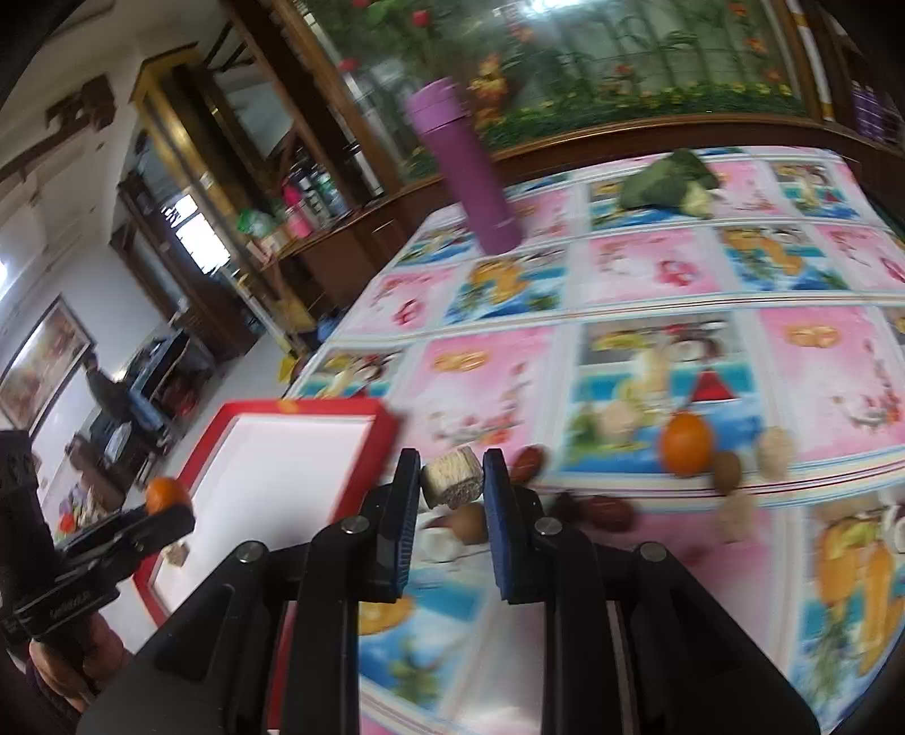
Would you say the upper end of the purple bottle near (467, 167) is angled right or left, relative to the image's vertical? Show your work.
Ends: upper (422, 86); lower (507, 251)
Result: left
